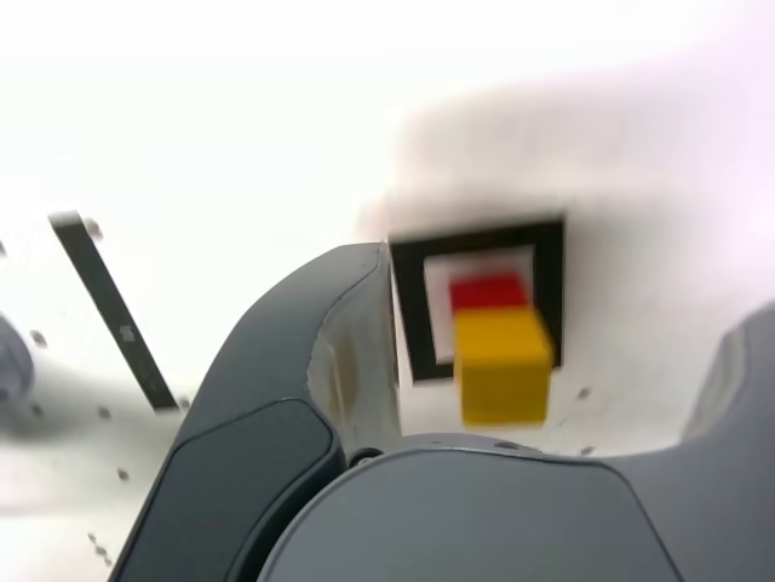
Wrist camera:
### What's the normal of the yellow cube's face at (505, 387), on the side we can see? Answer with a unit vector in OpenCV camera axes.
x=-0.08, y=0.48, z=-0.87

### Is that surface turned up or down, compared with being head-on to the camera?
down

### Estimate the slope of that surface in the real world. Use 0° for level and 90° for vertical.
2°

